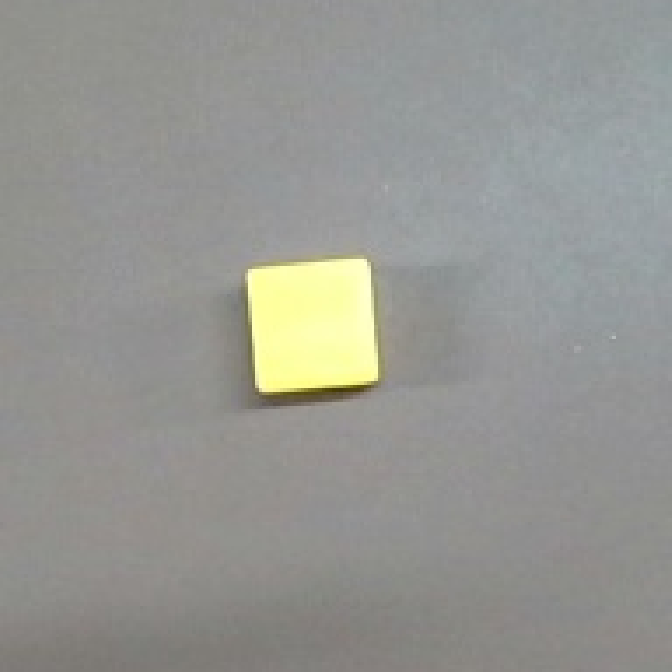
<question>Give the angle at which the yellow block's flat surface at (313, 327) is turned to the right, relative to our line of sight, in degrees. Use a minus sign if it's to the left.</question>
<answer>-3</answer>
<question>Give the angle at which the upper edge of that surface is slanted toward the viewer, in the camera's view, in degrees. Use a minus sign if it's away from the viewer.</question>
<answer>4</answer>
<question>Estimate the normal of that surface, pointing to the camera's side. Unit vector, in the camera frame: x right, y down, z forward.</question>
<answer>x=-0.04, y=0.08, z=-1.00</answer>
